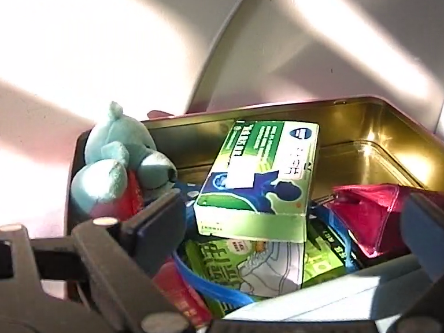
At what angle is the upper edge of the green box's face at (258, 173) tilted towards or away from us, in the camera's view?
53° away

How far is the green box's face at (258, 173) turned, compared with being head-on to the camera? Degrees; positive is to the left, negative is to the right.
6

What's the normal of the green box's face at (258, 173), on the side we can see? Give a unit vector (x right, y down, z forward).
x=-0.11, y=-0.81, z=-0.58

